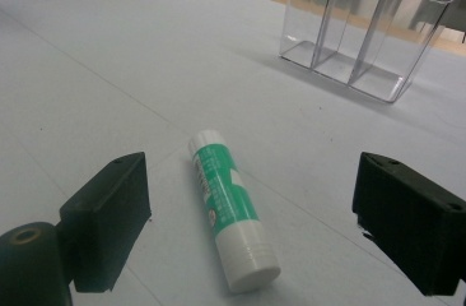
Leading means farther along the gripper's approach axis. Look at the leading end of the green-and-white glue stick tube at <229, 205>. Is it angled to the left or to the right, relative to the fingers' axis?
Left
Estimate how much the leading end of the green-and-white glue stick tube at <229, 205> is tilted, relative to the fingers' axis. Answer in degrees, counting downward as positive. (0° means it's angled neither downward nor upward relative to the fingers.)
-30
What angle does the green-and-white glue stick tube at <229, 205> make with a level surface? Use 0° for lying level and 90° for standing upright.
2°
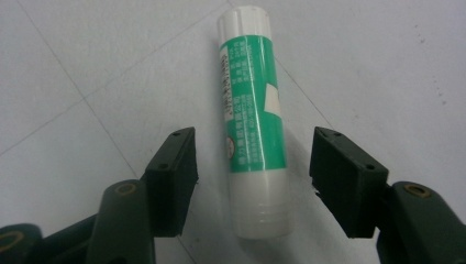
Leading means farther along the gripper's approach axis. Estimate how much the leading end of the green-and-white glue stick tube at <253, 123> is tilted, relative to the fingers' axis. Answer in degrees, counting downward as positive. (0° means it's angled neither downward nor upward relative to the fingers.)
-66
